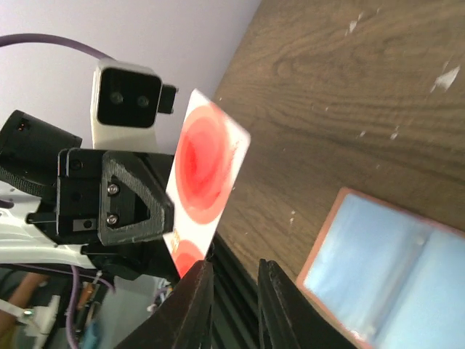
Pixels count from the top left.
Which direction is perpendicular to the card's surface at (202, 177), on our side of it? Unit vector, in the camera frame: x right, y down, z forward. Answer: x=-0.81, y=-0.01, z=-0.58
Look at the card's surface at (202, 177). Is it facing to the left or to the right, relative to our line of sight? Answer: left
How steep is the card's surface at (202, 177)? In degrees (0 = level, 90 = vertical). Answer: 21°
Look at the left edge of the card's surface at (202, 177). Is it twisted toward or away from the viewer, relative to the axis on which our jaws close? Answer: away
